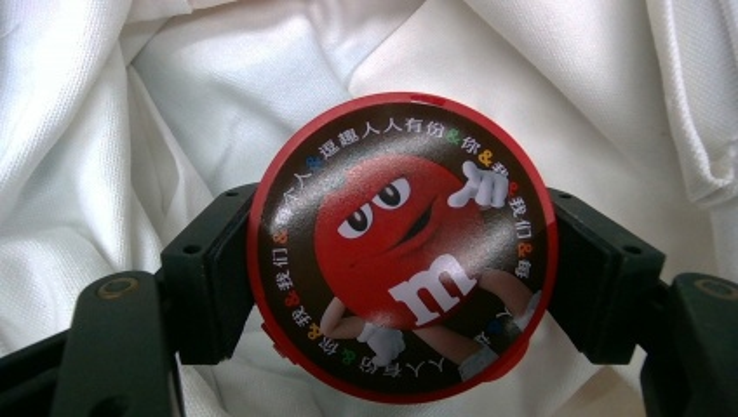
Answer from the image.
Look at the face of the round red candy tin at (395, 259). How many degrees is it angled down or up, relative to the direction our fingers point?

up by 18°

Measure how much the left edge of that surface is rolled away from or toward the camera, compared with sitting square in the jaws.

away by 1°

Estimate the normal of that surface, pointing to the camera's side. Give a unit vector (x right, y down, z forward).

x=-0.02, y=-0.01, z=-1.00

